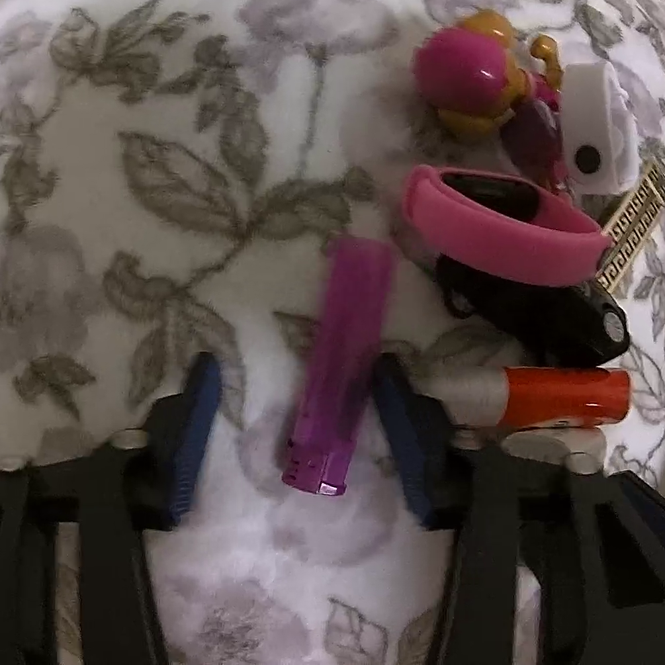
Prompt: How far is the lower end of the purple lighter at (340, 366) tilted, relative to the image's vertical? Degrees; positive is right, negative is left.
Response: -12

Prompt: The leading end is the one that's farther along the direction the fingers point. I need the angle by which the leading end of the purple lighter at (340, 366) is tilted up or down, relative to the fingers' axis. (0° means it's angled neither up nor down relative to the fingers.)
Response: Up by 57 degrees

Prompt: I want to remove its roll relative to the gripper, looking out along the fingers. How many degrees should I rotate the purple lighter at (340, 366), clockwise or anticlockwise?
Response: Turn it anticlockwise by 15 degrees

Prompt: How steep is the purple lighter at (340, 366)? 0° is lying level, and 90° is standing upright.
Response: 7 degrees

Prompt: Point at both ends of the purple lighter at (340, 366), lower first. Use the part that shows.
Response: (311, 493) and (365, 238)

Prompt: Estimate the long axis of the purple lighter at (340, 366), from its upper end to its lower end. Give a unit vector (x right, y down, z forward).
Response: [-0.20, 0.97, -0.15]

